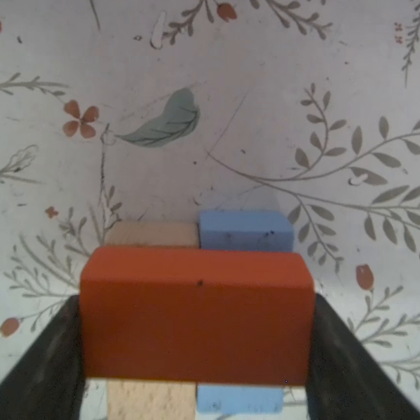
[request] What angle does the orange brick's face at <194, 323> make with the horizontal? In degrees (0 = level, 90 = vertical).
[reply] 2°.
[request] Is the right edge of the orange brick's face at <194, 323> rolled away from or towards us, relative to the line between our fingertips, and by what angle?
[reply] 2° towards.
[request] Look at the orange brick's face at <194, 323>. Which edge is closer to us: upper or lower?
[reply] Upper.
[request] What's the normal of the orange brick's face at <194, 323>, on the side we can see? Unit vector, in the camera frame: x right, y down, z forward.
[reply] x=0.01, y=0.38, z=-0.93
